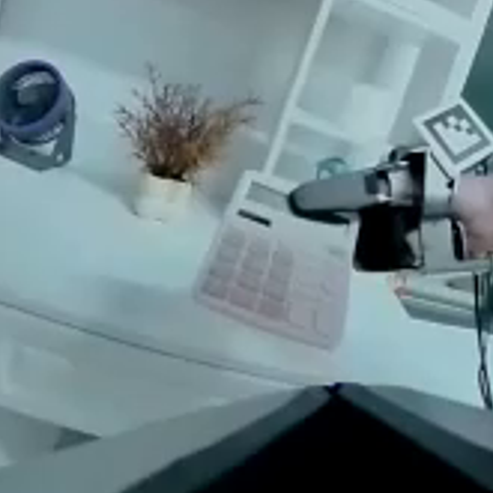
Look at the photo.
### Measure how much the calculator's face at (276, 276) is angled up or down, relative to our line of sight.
up by 33 degrees

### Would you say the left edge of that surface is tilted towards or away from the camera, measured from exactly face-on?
towards the camera

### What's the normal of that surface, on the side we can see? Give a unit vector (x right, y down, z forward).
[0.18, -0.58, -0.80]

